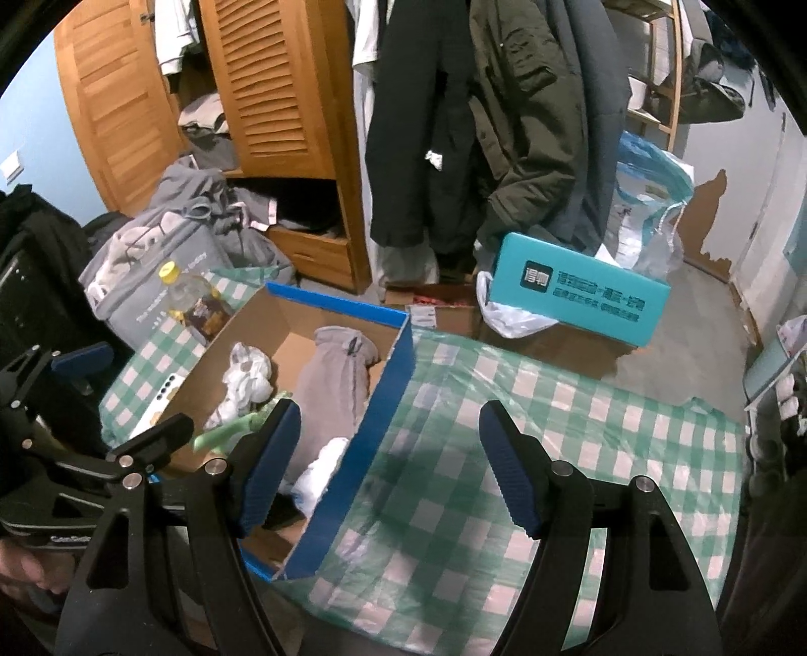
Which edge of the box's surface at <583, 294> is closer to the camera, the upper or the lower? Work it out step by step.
Normal (right, down, forward): x=-0.35, y=0.48, z=-0.81
Result: upper
